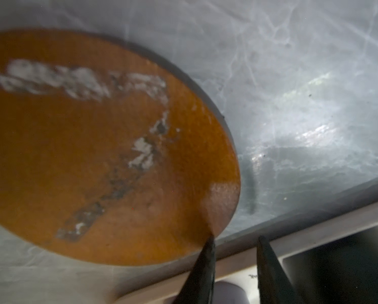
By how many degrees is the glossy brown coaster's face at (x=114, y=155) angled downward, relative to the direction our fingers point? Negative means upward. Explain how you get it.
Normal (right, down, forward): x=-0.14, y=0.53, z=-0.84
Fingers: x=0.24, y=-0.47, z=0.85
Result: 4

